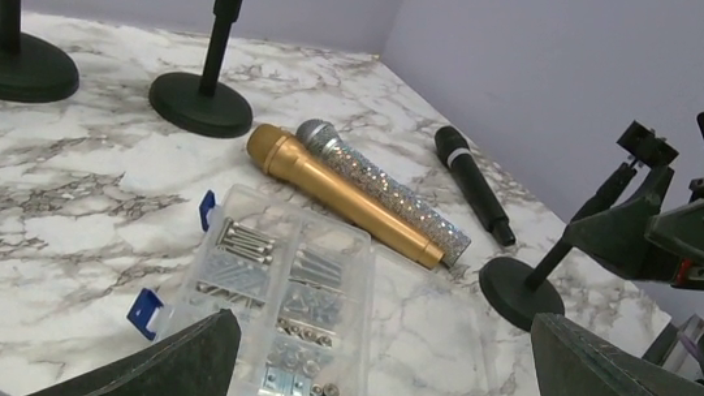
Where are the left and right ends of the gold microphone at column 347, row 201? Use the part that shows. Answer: column 251, row 135 and column 438, row 263
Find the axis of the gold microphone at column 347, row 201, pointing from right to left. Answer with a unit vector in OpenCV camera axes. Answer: (-0.83, -0.56, 0.08)
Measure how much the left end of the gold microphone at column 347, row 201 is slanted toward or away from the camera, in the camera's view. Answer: away from the camera by 5°
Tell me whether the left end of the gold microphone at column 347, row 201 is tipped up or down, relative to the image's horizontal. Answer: up
